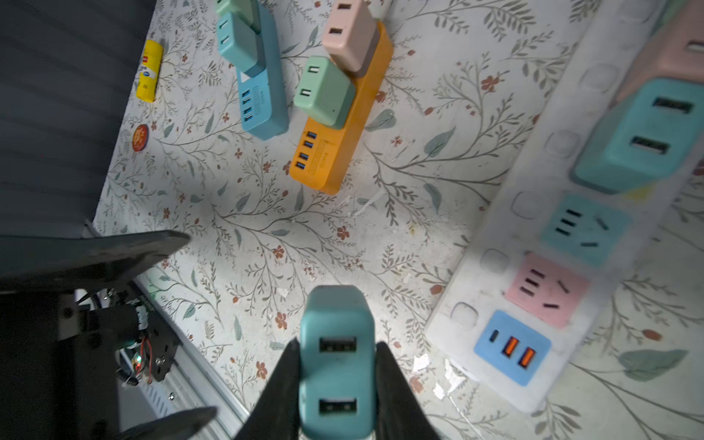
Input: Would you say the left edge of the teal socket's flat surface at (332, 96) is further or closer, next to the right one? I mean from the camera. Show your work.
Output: Normal (right, down, forward): [0.75, 0.41, -0.51]
Result: Closer.
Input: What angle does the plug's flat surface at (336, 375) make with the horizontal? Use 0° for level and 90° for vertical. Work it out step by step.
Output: Normal (right, down, forward): [0.08, -0.10, -0.99]
Up: [-0.41, -0.07, -0.91]
Result: 29 degrees.
